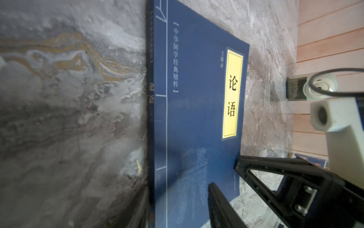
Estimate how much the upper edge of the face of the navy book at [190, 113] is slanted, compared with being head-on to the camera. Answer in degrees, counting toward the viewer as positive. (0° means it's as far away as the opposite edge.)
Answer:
2
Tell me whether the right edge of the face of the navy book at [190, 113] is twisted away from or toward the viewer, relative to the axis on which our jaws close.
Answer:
away
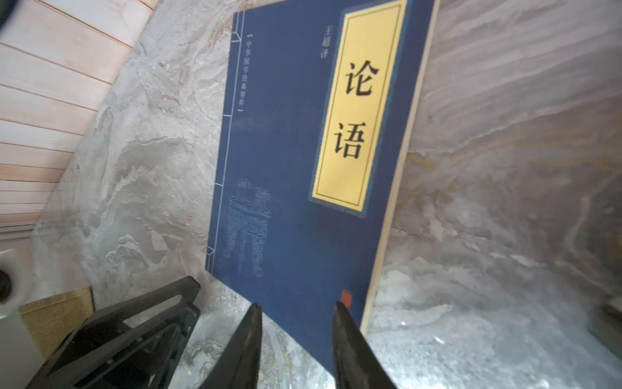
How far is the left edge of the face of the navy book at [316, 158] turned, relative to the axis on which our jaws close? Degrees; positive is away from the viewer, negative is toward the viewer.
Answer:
34
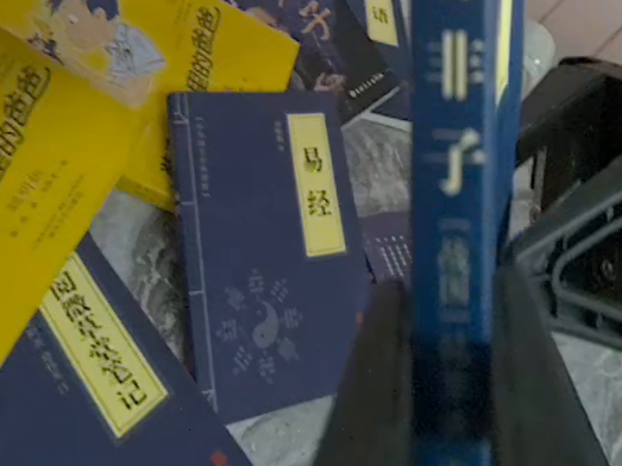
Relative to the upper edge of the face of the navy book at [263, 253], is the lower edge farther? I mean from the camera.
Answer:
nope
